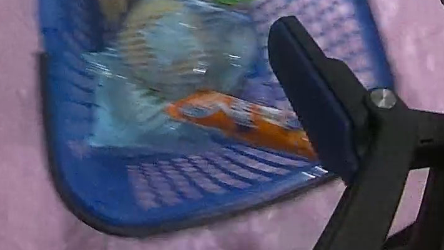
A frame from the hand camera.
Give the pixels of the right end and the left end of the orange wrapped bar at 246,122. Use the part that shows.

322,145 and 171,94

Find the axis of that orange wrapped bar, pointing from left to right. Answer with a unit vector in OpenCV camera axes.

(0.82, 0.35, -0.45)

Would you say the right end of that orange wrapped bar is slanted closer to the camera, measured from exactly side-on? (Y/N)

Y

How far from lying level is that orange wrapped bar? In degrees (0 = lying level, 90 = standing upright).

40 degrees.

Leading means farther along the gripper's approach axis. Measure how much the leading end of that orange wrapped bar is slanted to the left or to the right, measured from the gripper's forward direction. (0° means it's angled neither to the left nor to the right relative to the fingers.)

Left by 42 degrees.

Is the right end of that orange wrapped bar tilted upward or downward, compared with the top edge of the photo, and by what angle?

Down by 19 degrees.

